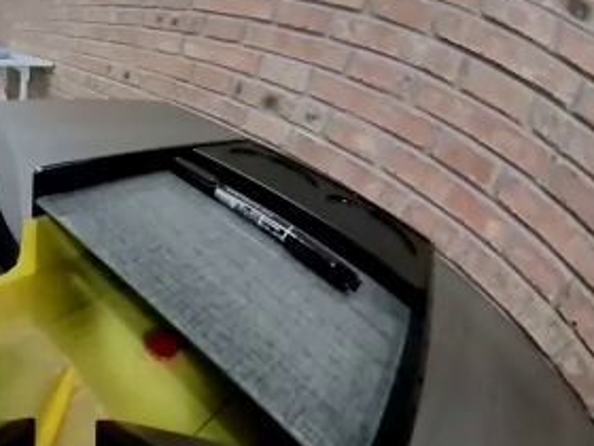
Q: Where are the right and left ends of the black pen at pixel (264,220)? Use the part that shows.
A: (357,288) and (173,163)
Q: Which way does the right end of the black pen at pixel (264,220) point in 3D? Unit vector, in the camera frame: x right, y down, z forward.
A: [0.80, 0.53, -0.27]
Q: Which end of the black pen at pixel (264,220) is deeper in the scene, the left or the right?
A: Left
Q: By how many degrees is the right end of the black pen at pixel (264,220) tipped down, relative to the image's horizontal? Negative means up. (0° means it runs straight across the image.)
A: 34
